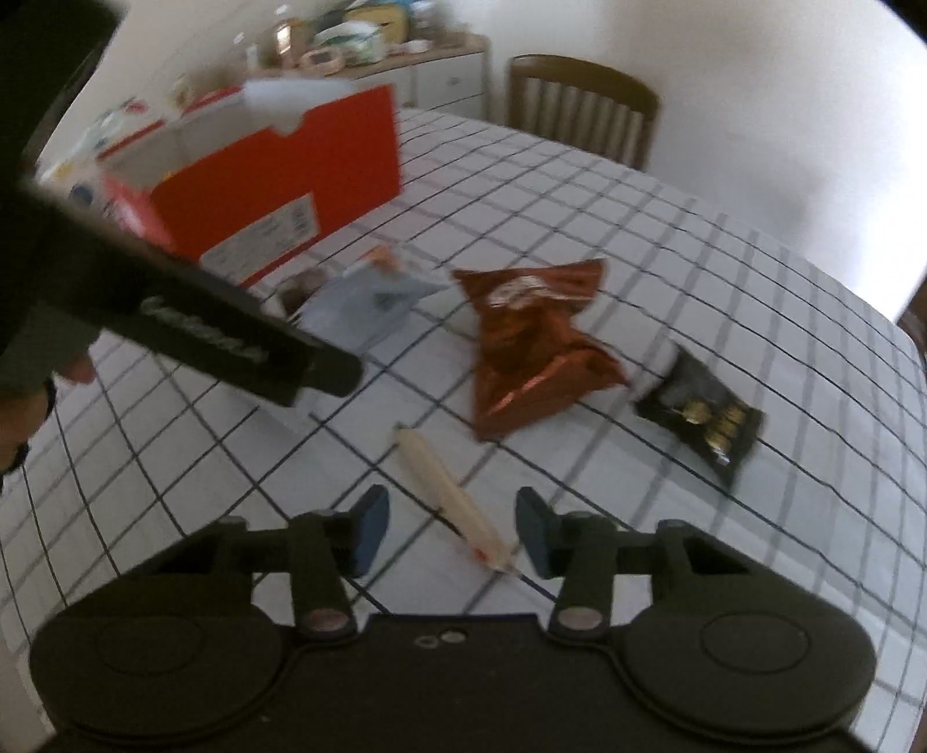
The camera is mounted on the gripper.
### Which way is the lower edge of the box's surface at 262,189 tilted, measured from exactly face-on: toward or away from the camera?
away

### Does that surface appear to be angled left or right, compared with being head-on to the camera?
right

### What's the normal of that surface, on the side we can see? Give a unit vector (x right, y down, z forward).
[0.79, 0.47, -0.39]

